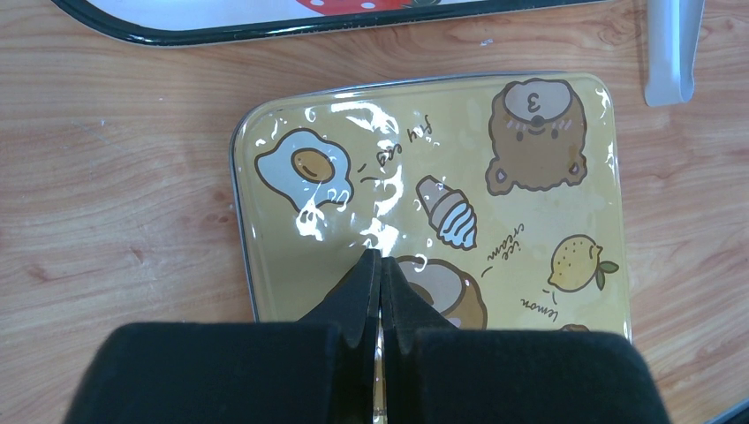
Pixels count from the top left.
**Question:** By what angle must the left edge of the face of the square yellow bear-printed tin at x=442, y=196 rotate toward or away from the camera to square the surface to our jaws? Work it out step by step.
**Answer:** Normal (right, down, forward): x=0.35, y=0.08, z=-0.93
Line between the fingertips: x=1.00, y=0.02, z=-0.03
Result: turn it 22 degrees away from the camera

